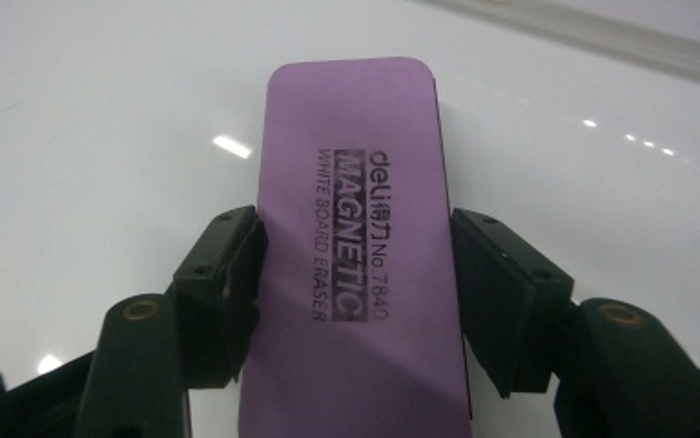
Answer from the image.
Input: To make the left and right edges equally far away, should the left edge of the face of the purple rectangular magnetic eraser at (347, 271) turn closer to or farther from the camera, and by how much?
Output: turn it 1° closer to the camera
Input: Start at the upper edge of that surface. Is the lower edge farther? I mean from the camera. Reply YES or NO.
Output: NO
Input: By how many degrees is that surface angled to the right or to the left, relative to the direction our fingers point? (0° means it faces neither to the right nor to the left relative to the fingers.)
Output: 8° to the left
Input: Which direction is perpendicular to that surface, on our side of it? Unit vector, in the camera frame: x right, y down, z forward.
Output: x=-0.01, y=-0.33, z=-0.94
